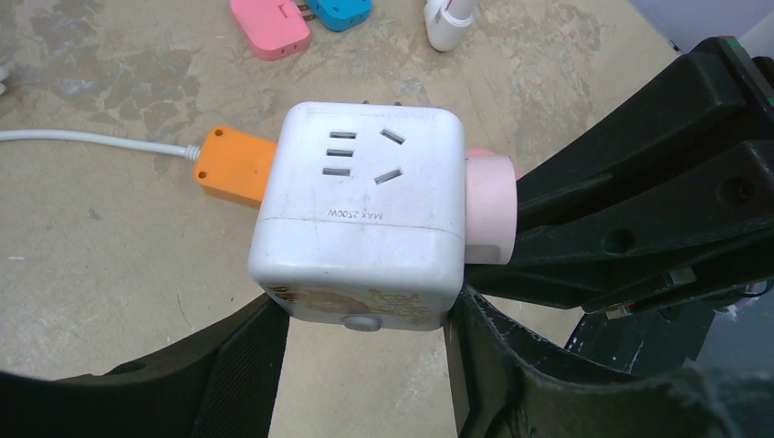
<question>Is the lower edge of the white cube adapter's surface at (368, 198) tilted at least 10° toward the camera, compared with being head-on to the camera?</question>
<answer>Yep.</answer>
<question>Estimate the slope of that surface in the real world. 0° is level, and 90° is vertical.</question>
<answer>20°.</answer>
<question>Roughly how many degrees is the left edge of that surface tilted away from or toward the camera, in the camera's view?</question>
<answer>Away by 2°.</answer>
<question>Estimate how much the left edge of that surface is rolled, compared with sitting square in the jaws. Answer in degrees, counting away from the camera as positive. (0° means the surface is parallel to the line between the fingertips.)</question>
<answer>0</answer>
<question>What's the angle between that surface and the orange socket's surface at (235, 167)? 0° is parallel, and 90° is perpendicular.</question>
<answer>22°.</answer>
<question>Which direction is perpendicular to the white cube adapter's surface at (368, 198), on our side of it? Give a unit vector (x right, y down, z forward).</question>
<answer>[0.01, -0.49, -0.87]</answer>
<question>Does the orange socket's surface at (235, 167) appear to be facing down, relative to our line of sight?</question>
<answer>Nope.</answer>
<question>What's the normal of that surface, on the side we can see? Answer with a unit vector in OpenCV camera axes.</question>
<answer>[0.26, -0.22, -0.94]</answer>
